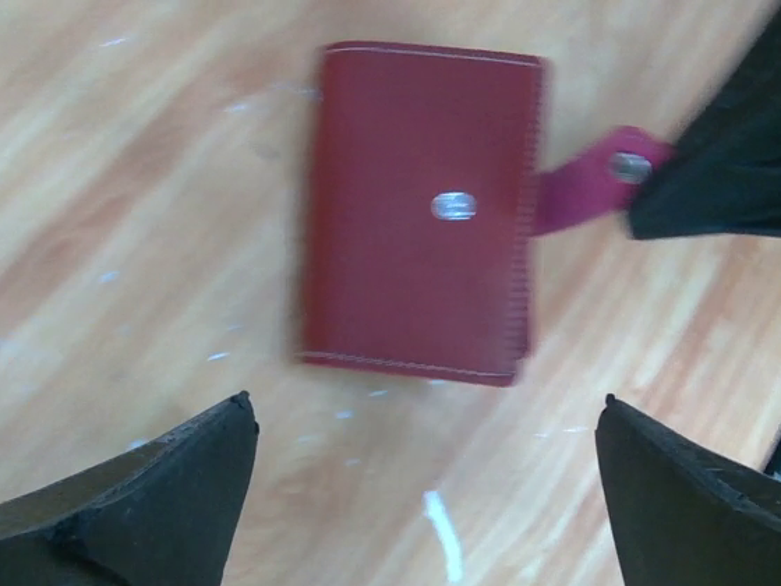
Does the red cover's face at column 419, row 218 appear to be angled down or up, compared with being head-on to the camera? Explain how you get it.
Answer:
Normal (right, down, forward): (-0.13, -0.15, -0.98)
Result: Up
